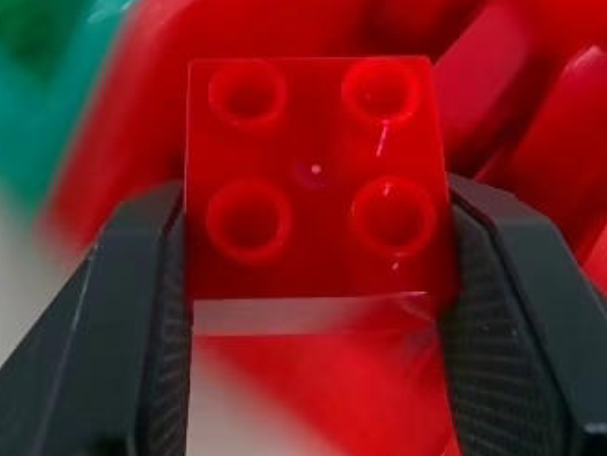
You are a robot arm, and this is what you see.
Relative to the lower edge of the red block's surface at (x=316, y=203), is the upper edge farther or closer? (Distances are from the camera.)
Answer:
farther
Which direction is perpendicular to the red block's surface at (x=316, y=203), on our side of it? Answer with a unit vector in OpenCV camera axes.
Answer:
[-0.02, -0.29, -0.96]
